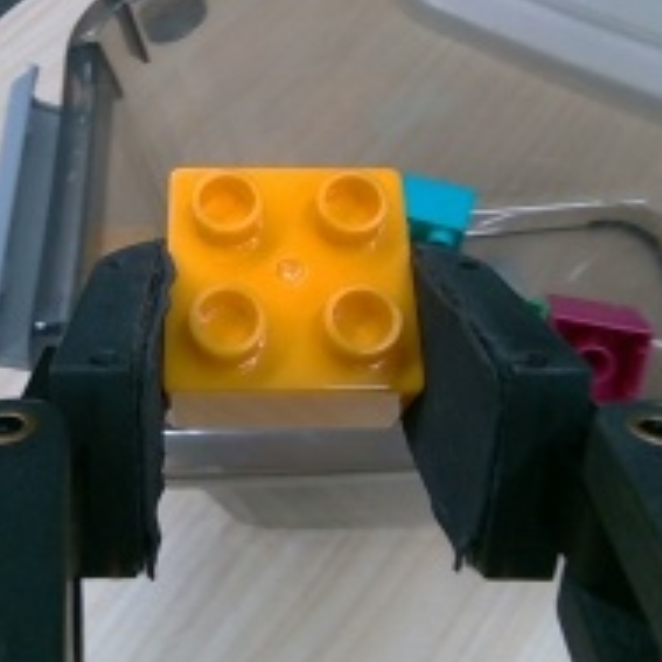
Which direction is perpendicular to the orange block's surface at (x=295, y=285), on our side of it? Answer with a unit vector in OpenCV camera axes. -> x=0.11, y=-0.37, z=-0.92
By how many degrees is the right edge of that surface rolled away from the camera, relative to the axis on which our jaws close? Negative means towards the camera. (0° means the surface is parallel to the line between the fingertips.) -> -1
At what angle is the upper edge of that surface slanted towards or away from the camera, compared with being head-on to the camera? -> away from the camera by 25°
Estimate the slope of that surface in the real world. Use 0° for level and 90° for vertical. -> 10°
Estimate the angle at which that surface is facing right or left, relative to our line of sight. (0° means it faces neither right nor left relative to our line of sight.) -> right by 4°
